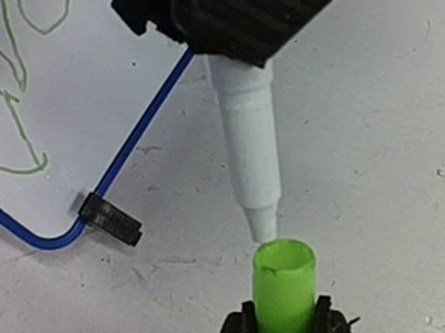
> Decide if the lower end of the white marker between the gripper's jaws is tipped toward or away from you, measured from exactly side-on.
Away
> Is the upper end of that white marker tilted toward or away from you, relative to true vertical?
Away
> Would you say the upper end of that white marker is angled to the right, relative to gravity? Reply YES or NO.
YES
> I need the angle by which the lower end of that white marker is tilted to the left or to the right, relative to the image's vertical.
7 deg right
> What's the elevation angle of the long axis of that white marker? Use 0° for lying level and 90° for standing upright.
66 deg
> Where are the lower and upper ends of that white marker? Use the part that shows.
264,241 and 240,52
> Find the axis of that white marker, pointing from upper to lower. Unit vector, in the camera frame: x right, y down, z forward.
x=0.13, y=0.77, z=0.63
